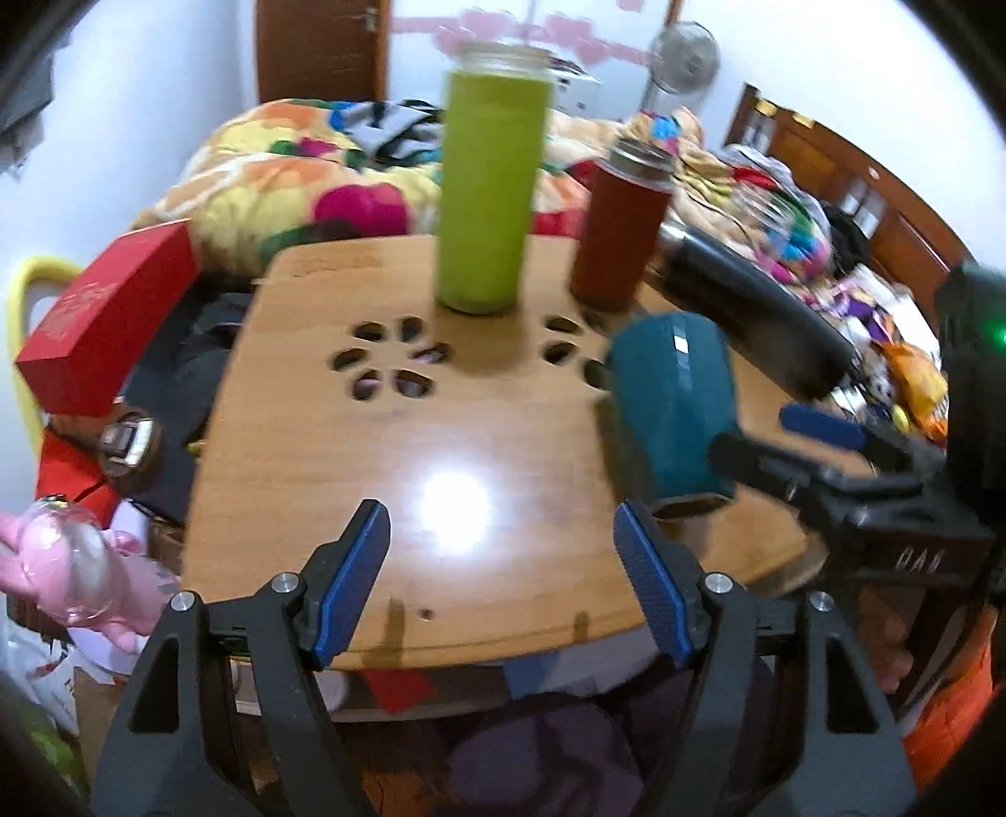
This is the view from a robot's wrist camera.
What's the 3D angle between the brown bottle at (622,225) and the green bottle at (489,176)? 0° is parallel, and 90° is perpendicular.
2 degrees
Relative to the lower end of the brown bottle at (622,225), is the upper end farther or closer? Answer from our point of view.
Closer
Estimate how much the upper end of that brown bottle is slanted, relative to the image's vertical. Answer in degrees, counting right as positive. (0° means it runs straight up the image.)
17
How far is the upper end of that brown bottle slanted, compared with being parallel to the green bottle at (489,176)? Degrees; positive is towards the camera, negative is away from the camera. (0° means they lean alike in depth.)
1
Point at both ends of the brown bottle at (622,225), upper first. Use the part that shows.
(645,142) and (595,309)
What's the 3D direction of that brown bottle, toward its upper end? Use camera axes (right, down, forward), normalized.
x=0.10, y=-0.60, z=-0.79
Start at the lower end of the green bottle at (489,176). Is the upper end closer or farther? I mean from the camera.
Closer
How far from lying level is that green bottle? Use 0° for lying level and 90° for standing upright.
88 degrees
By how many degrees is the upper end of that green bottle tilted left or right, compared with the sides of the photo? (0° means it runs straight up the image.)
8 degrees right
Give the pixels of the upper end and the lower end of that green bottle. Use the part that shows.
(509,44) and (473,313)
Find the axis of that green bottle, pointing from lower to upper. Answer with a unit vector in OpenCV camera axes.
x=0.13, y=-0.60, z=-0.79
